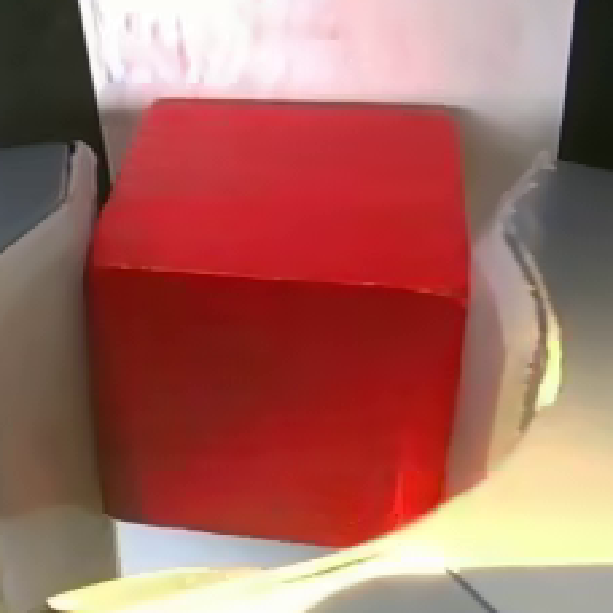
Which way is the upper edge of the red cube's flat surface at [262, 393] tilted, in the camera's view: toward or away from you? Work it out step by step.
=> Normal (right, down, forward): [-0.03, 0.58, -0.81]
Result: toward
